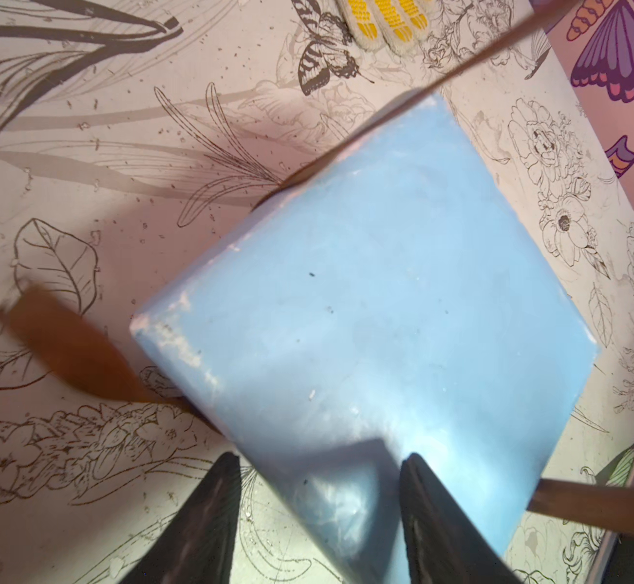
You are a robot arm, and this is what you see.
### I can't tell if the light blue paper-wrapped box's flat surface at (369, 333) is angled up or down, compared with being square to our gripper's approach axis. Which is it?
Up

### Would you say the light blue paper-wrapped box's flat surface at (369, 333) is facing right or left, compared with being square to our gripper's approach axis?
Right

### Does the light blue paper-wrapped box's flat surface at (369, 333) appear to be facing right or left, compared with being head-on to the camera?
Right

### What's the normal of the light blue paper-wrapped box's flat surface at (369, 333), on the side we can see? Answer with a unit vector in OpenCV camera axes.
(0.42, -0.18, -0.89)

